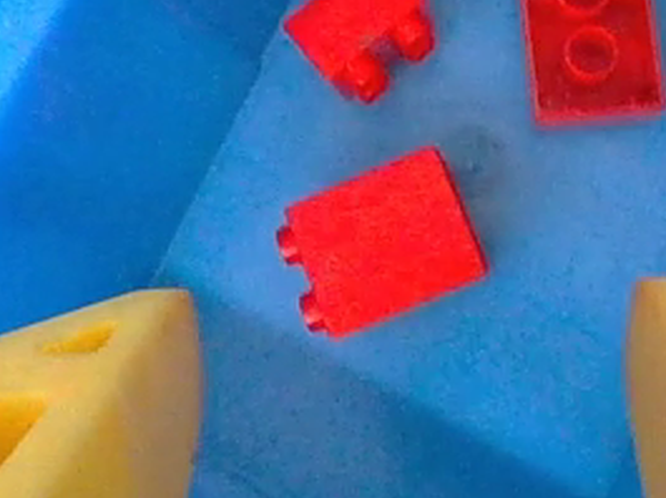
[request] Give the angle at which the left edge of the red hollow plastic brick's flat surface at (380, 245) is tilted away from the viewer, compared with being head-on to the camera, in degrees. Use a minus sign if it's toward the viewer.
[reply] 5
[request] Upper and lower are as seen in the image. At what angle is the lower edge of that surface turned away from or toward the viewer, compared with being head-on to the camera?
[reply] 0°.
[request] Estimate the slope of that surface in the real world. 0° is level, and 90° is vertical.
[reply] 3°.
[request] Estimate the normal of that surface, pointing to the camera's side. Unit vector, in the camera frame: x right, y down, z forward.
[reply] [-0.14, 0.00, -0.99]
